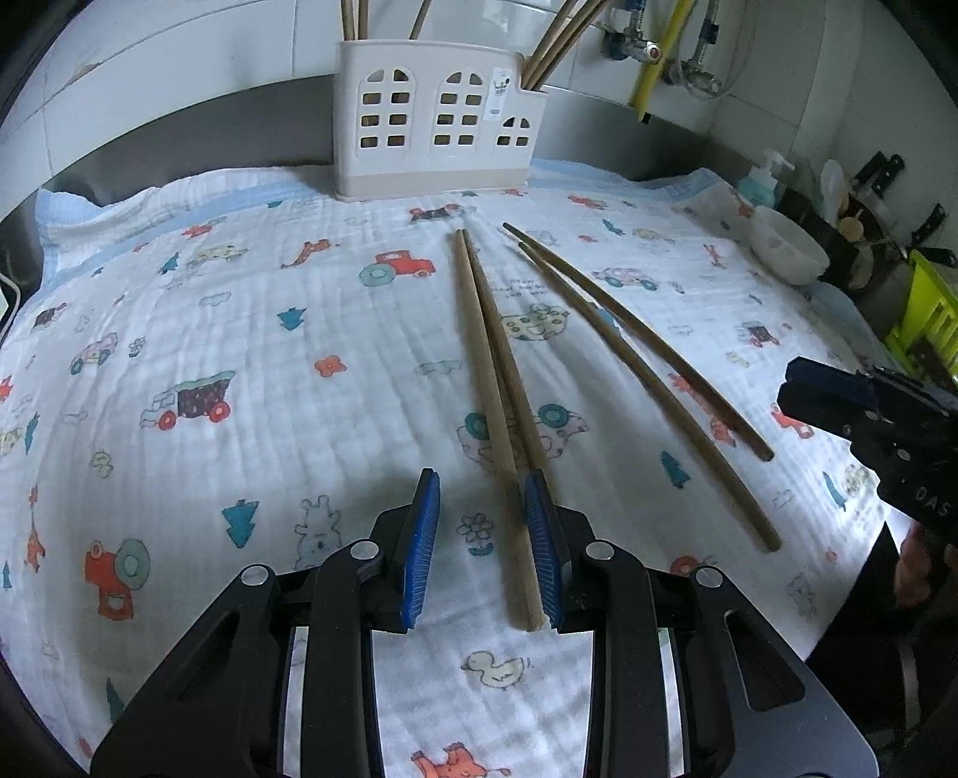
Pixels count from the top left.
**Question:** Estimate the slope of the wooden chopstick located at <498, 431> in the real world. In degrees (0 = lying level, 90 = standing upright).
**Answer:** 1 degree

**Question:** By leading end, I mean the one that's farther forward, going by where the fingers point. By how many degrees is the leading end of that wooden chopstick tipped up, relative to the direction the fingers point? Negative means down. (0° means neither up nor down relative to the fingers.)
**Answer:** 38

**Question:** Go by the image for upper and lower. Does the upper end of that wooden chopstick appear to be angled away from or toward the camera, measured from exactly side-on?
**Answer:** away from the camera

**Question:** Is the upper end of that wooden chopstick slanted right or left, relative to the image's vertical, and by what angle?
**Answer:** left by 11 degrees

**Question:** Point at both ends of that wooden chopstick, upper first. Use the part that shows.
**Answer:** <459, 230> and <535, 630>

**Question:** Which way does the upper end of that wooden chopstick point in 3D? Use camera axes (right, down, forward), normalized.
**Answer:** x=-0.14, y=-0.79, z=0.59

